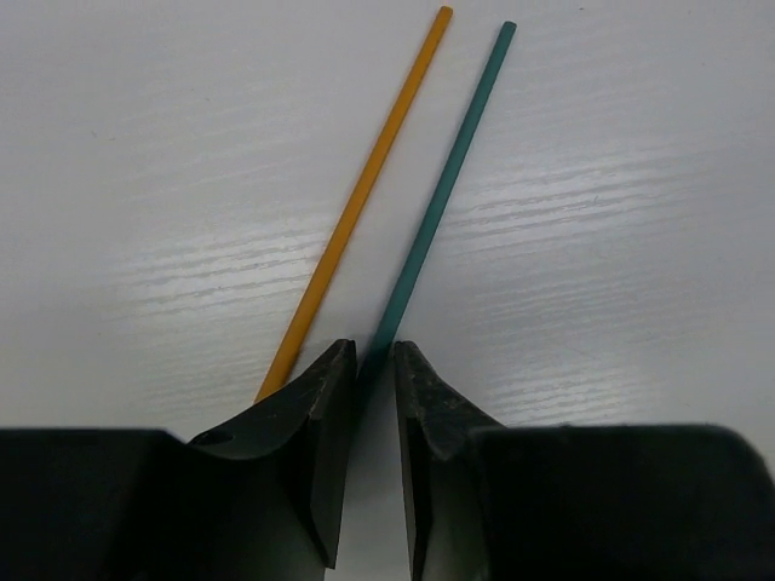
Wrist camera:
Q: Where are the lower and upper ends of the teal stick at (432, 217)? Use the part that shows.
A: (363, 387) and (511, 21)
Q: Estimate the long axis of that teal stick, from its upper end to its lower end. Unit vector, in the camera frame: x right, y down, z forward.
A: [-0.37, 0.93, 0.02]
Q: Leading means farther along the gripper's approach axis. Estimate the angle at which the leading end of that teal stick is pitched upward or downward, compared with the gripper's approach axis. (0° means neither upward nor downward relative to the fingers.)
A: upward by 41 deg
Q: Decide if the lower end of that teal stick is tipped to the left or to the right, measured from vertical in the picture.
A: to the left
